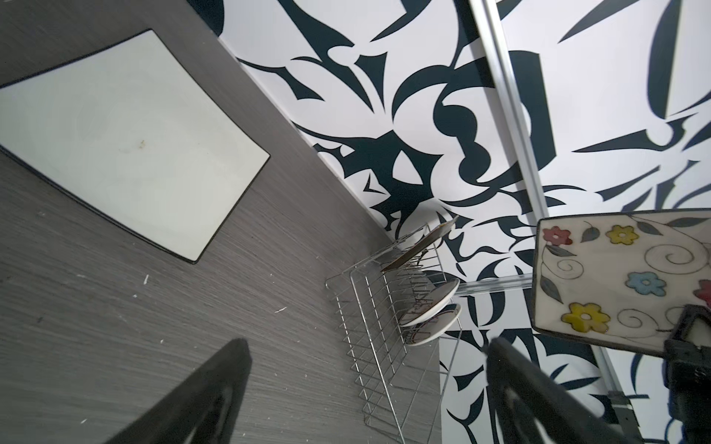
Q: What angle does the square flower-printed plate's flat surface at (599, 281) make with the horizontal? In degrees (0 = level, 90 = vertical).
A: 87°.
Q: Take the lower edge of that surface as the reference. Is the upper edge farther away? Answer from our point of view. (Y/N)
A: Y
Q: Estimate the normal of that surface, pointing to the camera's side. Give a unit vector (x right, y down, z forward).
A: [-0.51, -0.71, -0.48]
